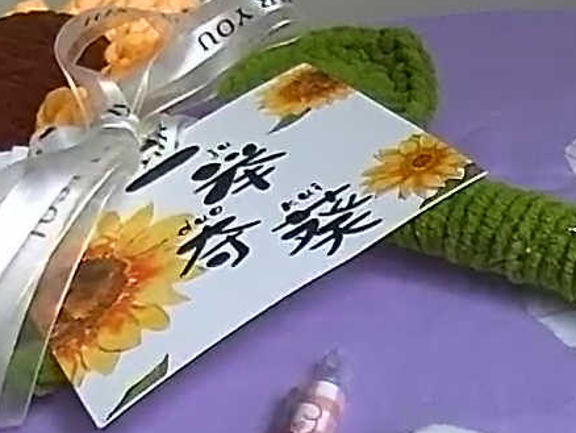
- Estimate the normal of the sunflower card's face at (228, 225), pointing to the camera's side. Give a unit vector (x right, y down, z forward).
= x=-0.29, y=-0.71, z=-0.64
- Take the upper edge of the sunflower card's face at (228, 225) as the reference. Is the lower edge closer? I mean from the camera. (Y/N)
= Y
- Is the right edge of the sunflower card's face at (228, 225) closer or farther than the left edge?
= Closer
